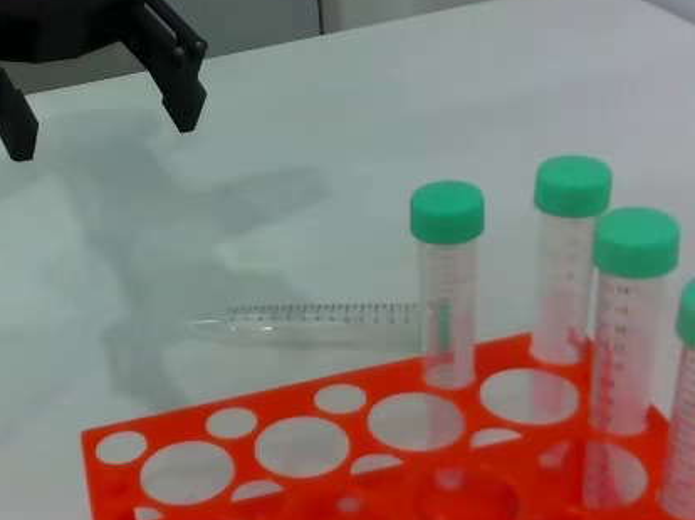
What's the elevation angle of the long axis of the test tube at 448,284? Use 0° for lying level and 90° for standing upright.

85 deg

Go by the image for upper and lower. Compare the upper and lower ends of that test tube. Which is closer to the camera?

Upper

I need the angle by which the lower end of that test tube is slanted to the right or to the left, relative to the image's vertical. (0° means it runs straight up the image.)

Right by 1 deg

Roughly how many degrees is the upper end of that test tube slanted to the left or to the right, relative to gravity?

Left by 2 deg

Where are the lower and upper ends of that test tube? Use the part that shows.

449,388 and 447,181

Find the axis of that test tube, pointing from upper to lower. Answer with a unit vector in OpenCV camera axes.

[0.06, 0.80, 0.59]

